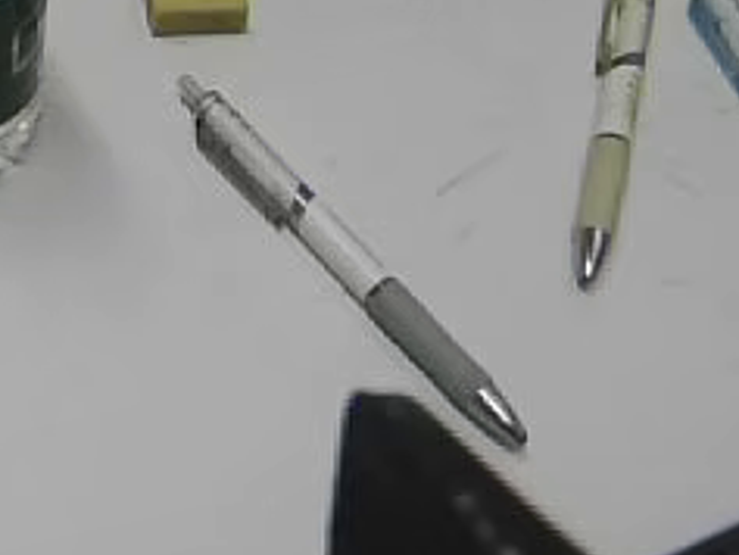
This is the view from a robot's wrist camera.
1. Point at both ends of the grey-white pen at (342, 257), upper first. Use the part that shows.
(173, 84) and (526, 443)
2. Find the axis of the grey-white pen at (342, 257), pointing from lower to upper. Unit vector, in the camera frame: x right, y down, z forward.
x=-0.65, y=-0.68, z=0.34
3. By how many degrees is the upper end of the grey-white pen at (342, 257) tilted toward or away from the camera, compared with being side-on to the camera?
away by 21 degrees
